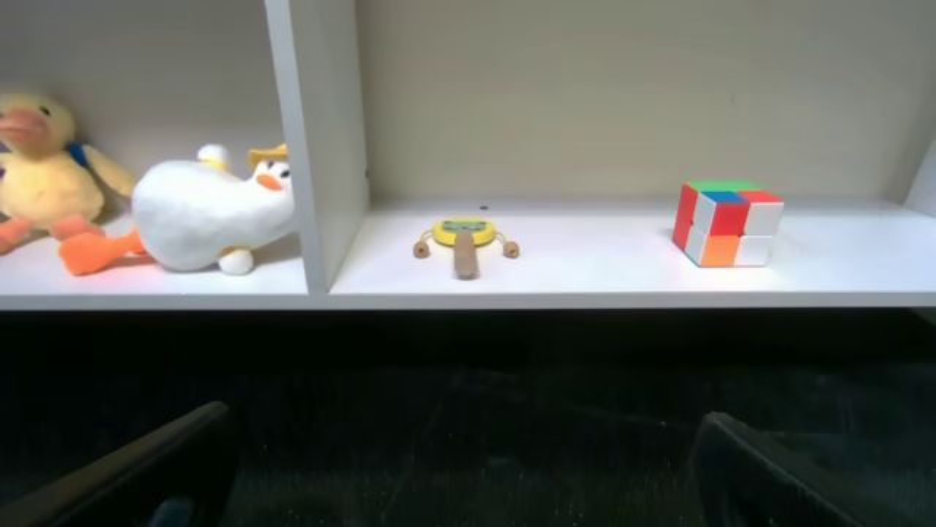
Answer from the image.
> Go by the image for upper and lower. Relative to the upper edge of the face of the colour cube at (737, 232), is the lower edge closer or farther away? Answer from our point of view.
Farther away
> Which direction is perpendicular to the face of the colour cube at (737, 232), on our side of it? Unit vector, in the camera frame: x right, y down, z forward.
(0.05, 0.47, -0.88)
